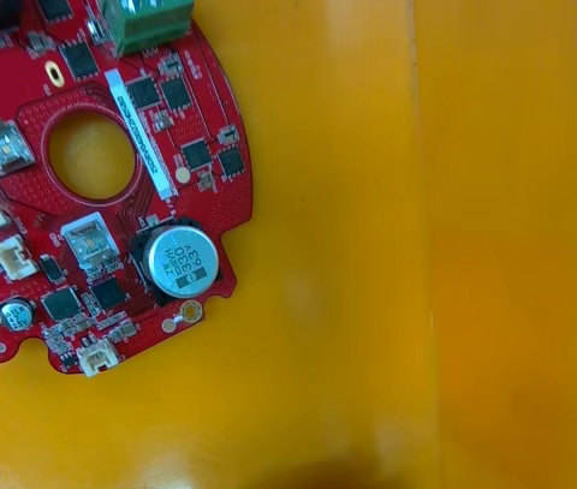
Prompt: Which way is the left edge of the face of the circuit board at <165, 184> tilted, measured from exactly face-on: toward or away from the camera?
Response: toward

